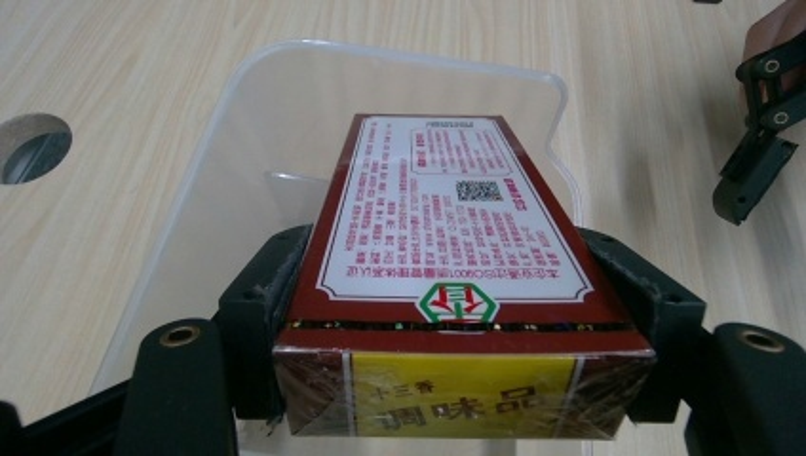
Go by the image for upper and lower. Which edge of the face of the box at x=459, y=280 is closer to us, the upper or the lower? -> the lower edge
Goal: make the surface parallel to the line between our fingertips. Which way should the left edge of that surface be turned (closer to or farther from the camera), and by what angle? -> 0°
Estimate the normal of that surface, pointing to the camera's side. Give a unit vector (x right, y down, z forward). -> x=0.01, y=-0.81, z=-0.59
